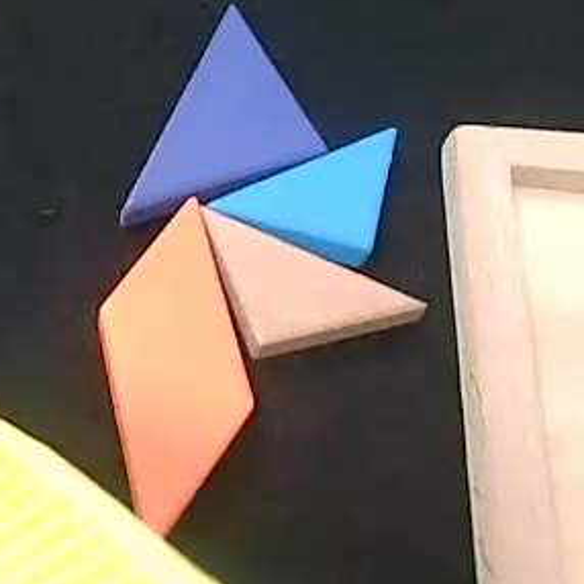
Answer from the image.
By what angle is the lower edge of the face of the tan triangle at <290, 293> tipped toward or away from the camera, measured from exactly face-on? 28 degrees toward.
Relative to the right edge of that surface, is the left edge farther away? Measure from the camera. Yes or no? No.
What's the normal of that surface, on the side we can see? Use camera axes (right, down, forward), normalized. x=0.26, y=-0.45, z=-0.85
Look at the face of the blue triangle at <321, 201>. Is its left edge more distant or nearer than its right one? Nearer.
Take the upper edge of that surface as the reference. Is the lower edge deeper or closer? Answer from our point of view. Closer.
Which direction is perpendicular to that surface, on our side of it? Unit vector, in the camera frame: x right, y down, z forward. x=0.22, y=-0.46, z=-0.86
